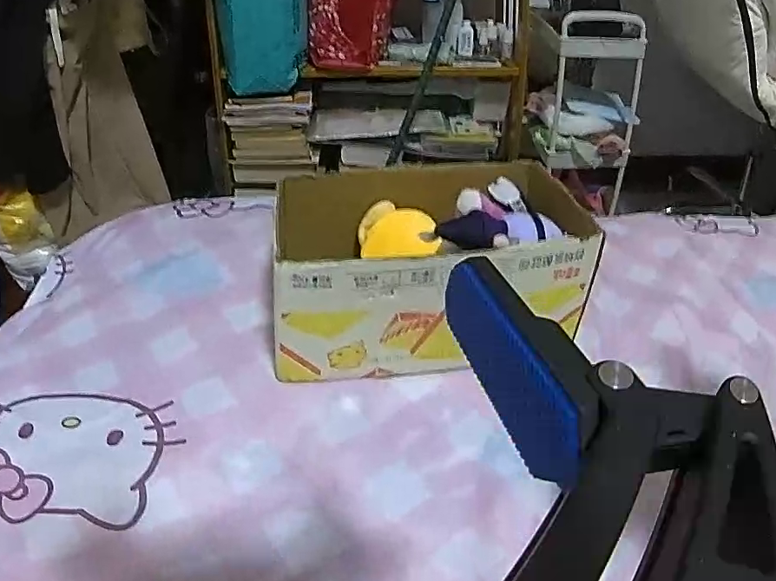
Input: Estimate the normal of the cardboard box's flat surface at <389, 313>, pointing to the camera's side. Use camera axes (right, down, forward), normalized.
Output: (0.18, 0.61, -0.77)
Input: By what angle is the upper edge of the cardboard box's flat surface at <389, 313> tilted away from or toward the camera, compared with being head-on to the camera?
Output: toward by 41 degrees
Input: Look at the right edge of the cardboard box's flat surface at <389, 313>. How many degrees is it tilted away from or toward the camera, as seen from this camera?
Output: away by 13 degrees
